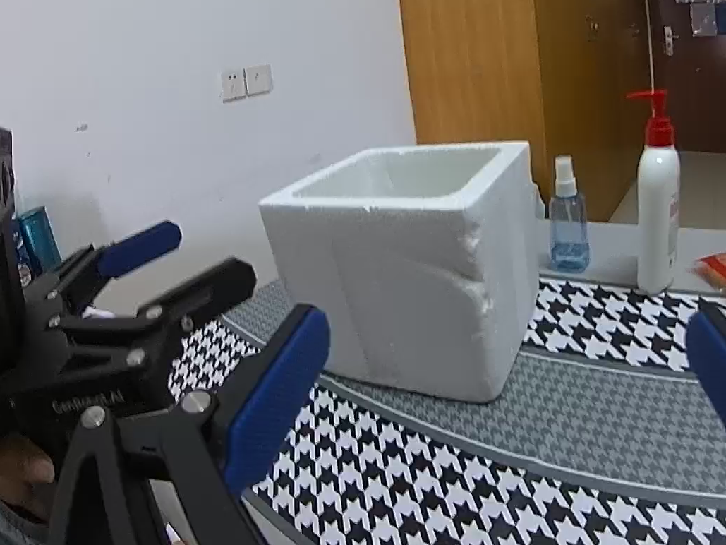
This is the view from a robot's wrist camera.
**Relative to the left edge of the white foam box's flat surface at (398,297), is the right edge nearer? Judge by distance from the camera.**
yep

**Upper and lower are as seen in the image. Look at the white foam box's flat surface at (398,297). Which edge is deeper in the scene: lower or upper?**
lower

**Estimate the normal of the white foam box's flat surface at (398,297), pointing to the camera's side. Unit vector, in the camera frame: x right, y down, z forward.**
[-0.50, 0.48, -0.72]

